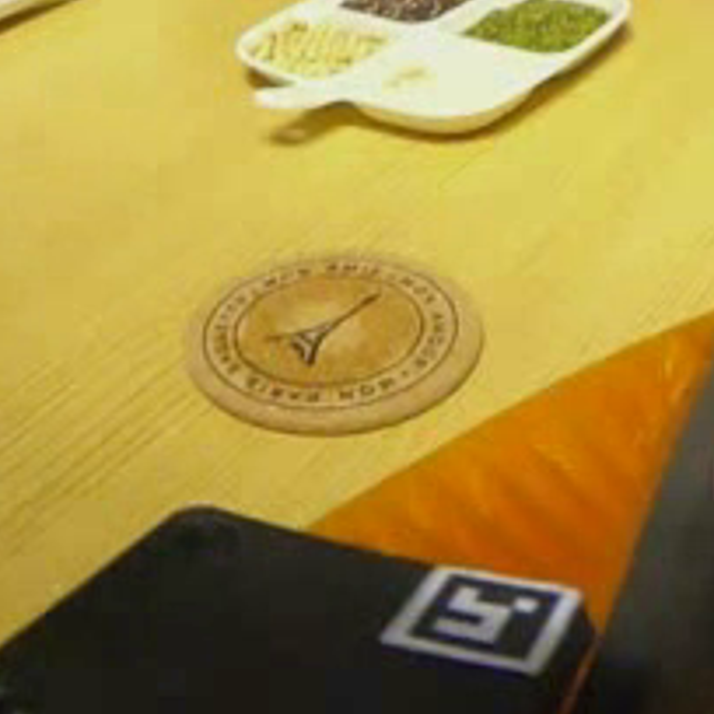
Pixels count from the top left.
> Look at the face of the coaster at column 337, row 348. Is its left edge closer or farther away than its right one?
Farther away
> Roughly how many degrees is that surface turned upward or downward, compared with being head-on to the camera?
50° up
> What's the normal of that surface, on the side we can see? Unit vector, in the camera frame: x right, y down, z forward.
(-0.21, -0.74, -0.64)
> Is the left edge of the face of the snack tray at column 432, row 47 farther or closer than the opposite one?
Farther
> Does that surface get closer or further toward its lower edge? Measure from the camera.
Closer
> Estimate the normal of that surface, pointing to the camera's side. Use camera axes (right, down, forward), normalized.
(-0.20, -0.72, -0.66)
